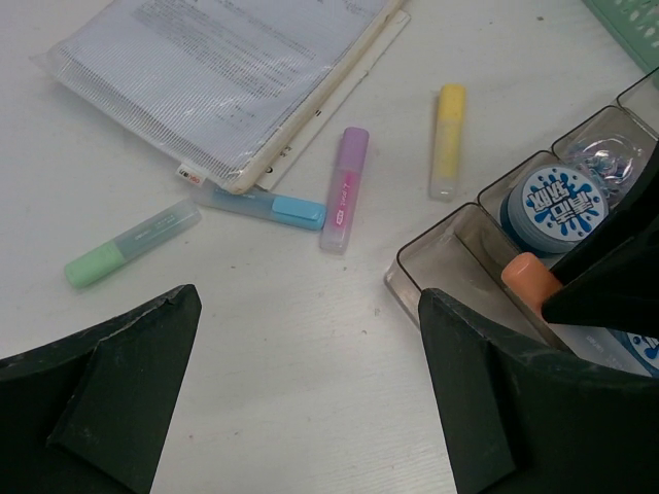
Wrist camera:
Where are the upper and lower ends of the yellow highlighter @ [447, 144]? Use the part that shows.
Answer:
[453, 84] and [442, 200]
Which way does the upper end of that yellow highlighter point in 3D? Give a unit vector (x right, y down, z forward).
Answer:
x=0.16, y=-0.96, z=0.23
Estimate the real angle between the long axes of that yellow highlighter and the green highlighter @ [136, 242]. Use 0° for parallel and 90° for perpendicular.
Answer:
46 deg.
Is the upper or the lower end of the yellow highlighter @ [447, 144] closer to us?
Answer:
Lower.
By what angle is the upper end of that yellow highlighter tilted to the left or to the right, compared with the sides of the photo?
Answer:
Right by 6 deg.
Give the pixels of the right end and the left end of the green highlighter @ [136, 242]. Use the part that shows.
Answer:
[197, 208] and [68, 280]
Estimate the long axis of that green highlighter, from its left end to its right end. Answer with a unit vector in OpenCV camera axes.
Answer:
x=0.79, y=-0.52, z=0.33
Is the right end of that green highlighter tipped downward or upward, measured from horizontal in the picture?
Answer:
Up.
